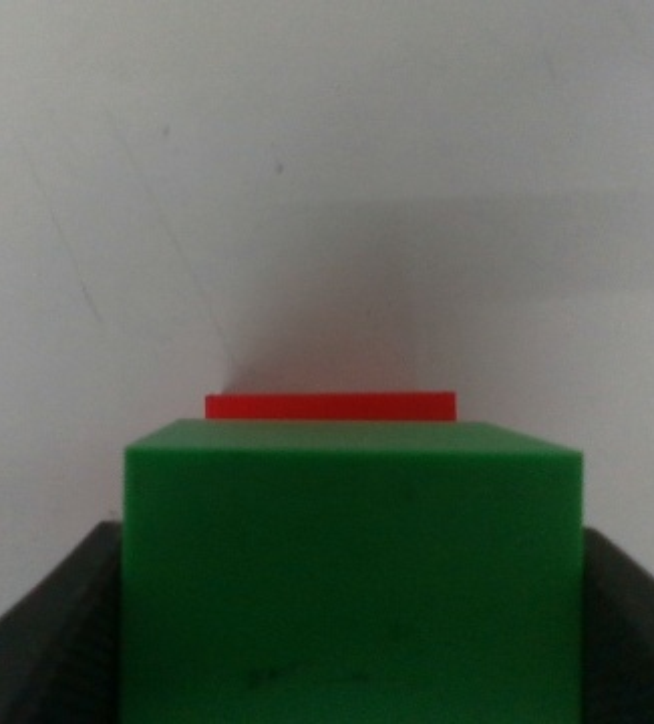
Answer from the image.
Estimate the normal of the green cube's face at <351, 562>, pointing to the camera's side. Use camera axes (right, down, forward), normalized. [0.09, -0.02, -1.00]
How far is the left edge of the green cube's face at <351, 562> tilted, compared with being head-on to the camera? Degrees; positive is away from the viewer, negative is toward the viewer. -7
